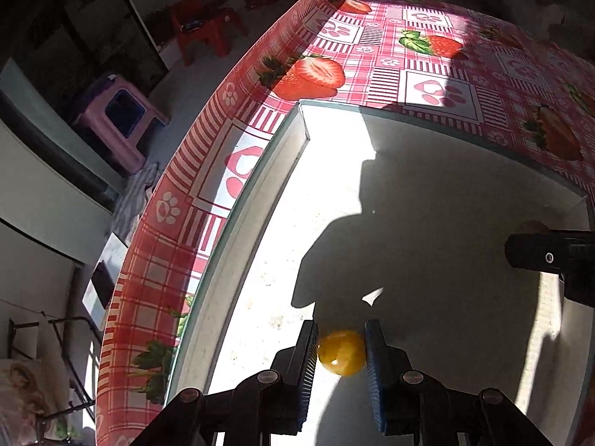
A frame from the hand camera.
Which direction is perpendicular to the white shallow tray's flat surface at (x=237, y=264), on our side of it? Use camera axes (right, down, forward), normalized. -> (0.91, 0.24, -0.34)
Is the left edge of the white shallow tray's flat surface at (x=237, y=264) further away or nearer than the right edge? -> nearer
